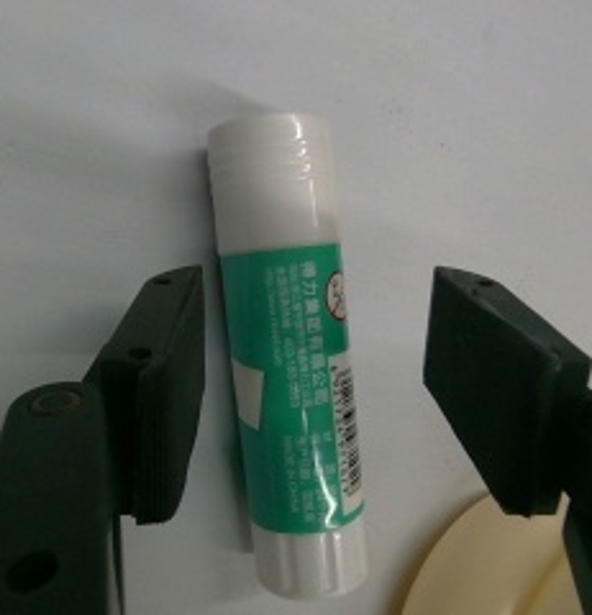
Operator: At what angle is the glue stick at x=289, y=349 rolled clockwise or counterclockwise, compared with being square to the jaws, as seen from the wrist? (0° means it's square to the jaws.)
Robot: 8 degrees counterclockwise
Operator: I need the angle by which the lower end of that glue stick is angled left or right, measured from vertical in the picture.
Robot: 7 degrees right
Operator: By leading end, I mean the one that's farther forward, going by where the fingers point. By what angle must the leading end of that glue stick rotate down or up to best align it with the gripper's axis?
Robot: turn it 75 degrees down
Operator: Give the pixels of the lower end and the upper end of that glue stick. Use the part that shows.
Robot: x=320, y=597 and x=259, y=115
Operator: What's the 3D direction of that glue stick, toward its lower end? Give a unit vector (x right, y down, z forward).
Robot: x=0.13, y=0.99, z=0.05
